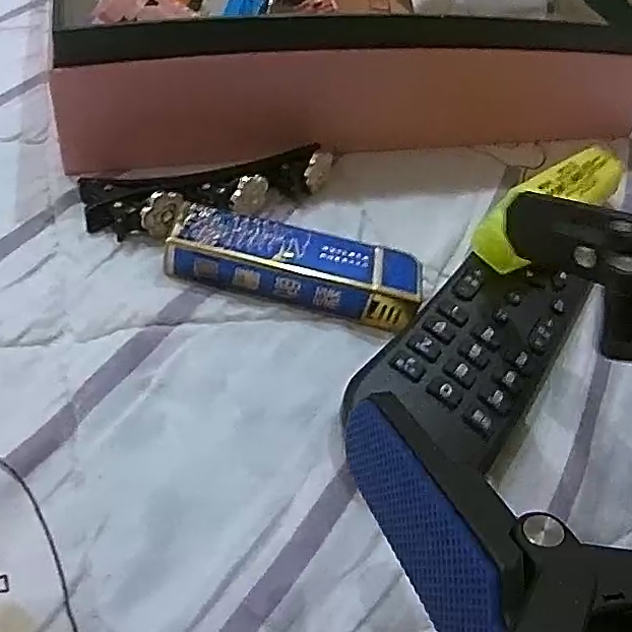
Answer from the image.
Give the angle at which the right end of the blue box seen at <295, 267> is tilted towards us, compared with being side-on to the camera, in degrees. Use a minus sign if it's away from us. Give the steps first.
Ends: right <420, 301>; left <168, 233>
Axis, left to right (right, down, forward): x=0.96, y=0.27, z=0.05
Result: 0
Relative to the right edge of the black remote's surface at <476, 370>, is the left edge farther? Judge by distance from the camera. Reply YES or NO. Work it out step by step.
Normal (right, down, forward): x=0.21, y=-0.62, z=-0.75
Result: NO
